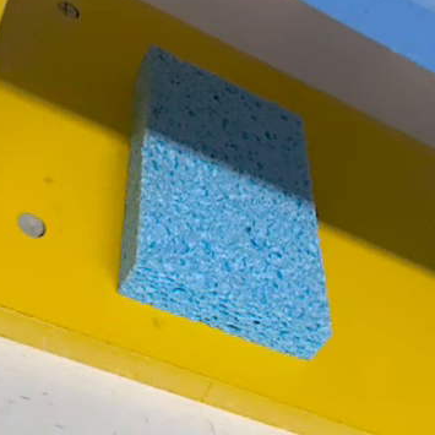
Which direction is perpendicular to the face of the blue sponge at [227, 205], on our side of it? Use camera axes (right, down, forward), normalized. (0.47, -0.65, -0.59)
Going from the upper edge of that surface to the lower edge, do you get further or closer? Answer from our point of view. Closer
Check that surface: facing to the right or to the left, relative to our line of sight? To the right
